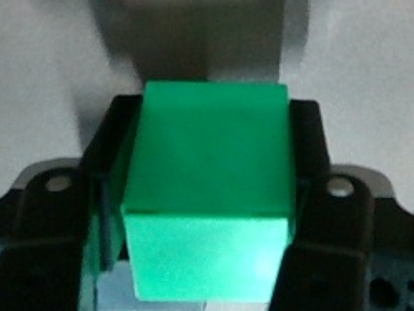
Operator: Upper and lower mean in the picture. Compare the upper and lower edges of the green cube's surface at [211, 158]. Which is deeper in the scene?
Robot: the upper edge
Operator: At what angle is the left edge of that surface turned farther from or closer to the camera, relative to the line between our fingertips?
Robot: closer to the camera by 3 degrees
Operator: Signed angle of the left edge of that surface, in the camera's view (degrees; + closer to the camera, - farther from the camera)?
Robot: 0
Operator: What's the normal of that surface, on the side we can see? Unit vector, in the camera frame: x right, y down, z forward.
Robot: [-0.01, -0.57, -0.82]
